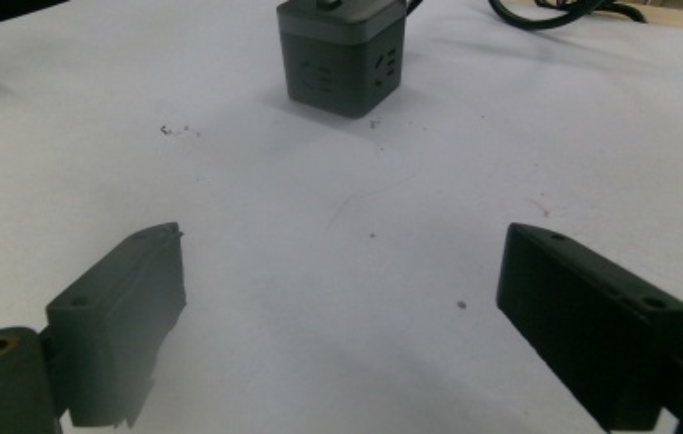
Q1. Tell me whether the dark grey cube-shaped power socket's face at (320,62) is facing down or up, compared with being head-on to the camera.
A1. Down

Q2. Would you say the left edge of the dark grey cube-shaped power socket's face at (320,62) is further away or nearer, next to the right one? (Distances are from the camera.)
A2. Further away

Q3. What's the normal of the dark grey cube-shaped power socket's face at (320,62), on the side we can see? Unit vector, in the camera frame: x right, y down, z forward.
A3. x=-0.55, y=0.61, z=-0.58

